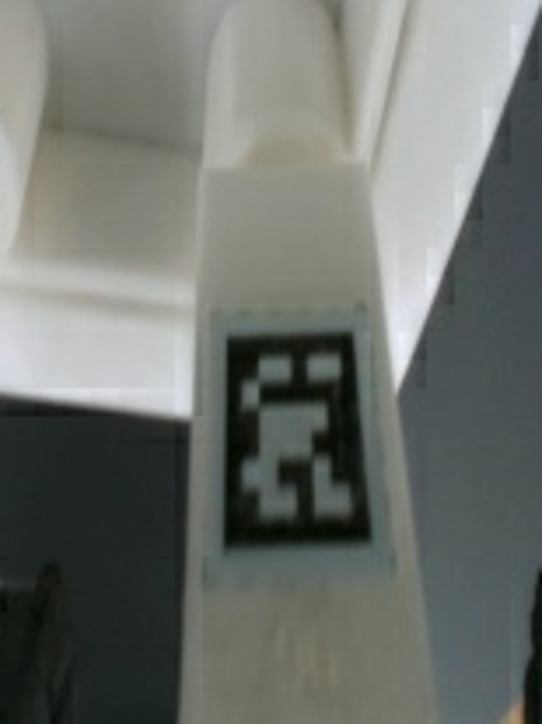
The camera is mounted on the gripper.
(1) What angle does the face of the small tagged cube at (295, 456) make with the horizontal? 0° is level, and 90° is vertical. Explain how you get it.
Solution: Normal (right, down, forward): x=0.02, y=-0.57, z=-0.82
Up: x=0.04, y=0.78, z=-0.62
Result: 87°
